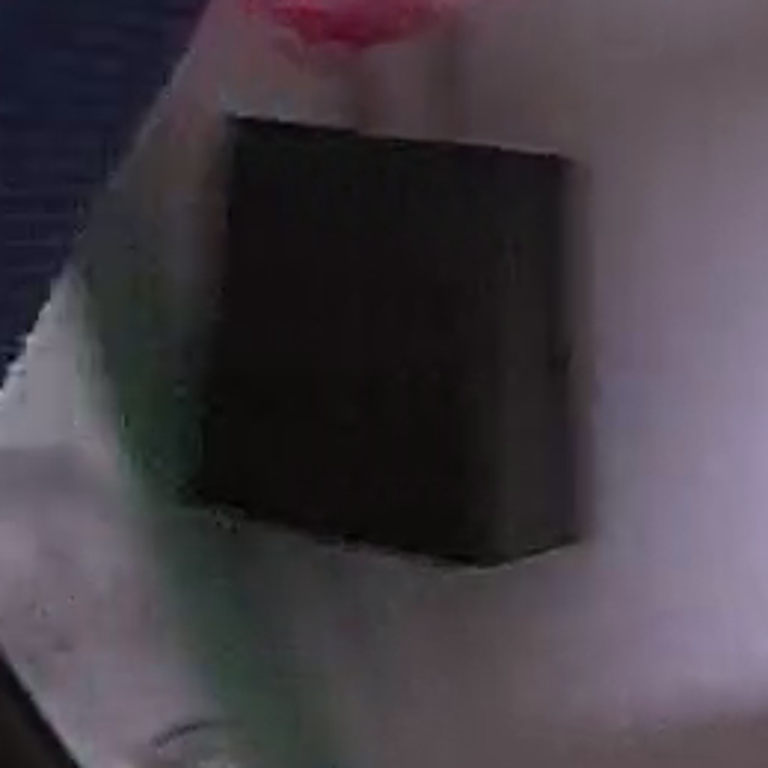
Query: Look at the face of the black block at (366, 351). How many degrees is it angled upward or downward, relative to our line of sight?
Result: 1 degree downward.
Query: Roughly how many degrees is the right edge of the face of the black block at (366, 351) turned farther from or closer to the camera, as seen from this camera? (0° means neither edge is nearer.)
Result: 32 degrees closer to the camera.
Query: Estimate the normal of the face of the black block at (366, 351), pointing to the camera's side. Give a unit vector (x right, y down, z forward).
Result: [-0.53, 0.04, -0.85]
